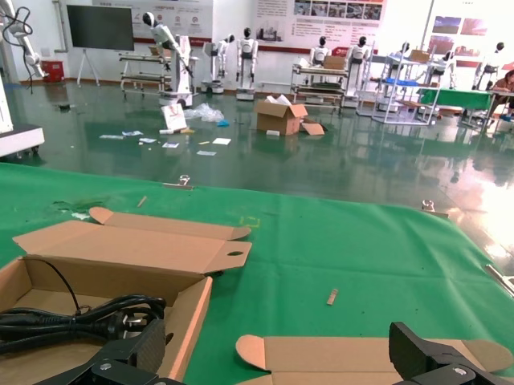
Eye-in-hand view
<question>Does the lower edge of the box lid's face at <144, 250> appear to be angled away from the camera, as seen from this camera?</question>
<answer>No.</answer>
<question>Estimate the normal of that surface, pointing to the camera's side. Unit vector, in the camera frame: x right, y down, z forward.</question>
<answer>x=0.09, y=-0.99, z=-0.10</answer>
